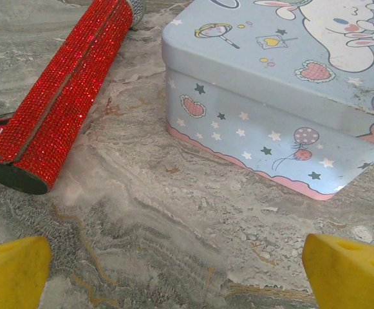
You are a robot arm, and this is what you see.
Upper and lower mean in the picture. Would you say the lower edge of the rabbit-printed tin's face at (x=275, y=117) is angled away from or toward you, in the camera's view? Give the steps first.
Normal (right, down, forward): x=-0.47, y=0.73, z=-0.50
Result: away

